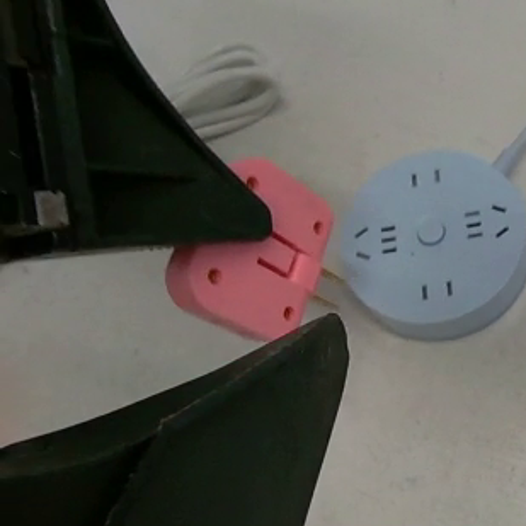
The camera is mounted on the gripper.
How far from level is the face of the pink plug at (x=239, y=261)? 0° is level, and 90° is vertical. 64 degrees.
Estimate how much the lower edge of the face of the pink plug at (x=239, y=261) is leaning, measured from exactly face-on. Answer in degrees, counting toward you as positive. 4
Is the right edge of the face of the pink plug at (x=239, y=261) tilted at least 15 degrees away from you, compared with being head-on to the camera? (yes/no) Yes.
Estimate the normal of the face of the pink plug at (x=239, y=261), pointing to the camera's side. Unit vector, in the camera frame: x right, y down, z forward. [0.59, -0.05, -0.81]
